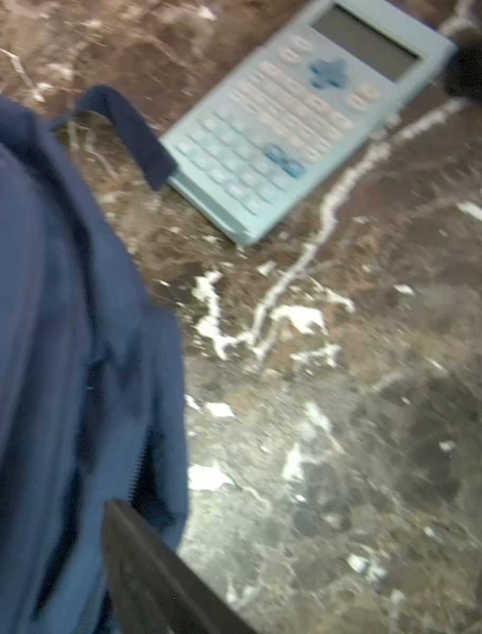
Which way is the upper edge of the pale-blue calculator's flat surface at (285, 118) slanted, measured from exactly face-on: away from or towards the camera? away
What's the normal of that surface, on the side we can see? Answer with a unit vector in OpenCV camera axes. (0.48, -0.19, -0.85)
